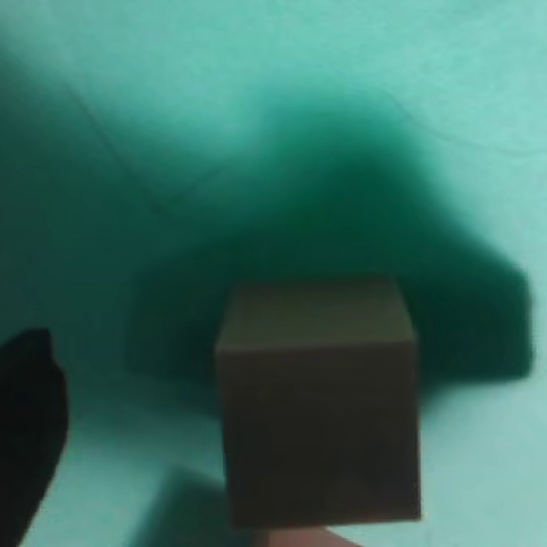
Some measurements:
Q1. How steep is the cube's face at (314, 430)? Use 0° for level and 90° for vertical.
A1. 2 degrees

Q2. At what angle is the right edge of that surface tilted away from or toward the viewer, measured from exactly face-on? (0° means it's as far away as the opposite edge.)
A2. toward by 1 degree

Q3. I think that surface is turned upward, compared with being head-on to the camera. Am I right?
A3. no

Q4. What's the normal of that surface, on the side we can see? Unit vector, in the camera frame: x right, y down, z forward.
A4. [-0.07, 0.27, -0.96]

